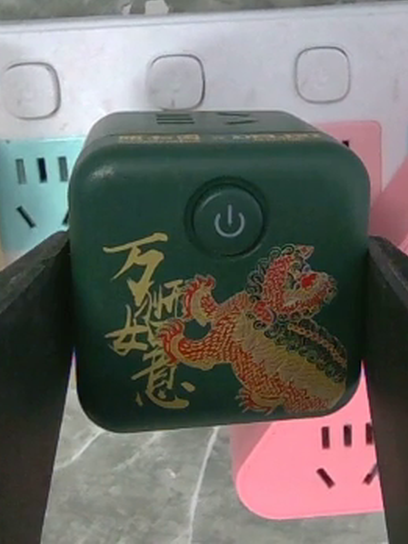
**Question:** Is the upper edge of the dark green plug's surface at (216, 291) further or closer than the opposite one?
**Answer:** closer

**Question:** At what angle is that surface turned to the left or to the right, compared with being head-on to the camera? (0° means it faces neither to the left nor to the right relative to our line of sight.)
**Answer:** to the right by 4 deg

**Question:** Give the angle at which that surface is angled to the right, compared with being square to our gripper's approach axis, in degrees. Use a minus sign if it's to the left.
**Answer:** 9

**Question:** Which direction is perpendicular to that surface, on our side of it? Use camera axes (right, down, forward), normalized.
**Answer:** x=0.05, y=0.35, z=-0.94

